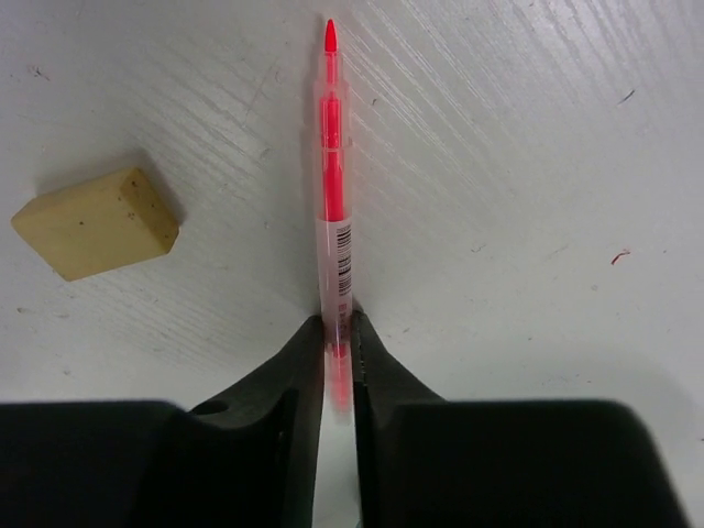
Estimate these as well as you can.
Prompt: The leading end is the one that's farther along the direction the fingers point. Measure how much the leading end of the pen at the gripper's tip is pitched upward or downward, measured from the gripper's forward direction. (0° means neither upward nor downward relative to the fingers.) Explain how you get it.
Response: Ends: upper [328, 20]; lower [337, 410]
Axis, lower to upper (right, down, forward): (0.00, -0.84, -0.54)
Fingers: (0.00, -0.76, 0.65)
Result: 73 deg upward

